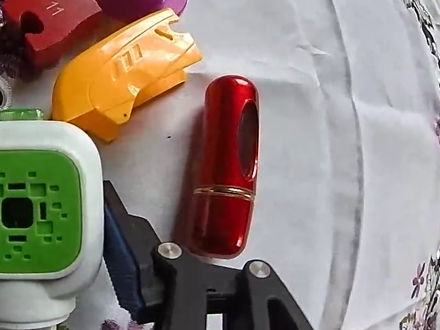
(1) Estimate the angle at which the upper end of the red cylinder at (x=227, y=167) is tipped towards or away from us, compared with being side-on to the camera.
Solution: 17 degrees away
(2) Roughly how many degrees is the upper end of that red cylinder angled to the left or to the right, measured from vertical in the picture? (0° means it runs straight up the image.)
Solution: 6 degrees right
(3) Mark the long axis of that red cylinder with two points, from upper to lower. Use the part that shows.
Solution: (x=231, y=75) and (x=211, y=257)
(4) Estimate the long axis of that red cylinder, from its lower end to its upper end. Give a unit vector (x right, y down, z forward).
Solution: [0.09, -0.96, 0.27]
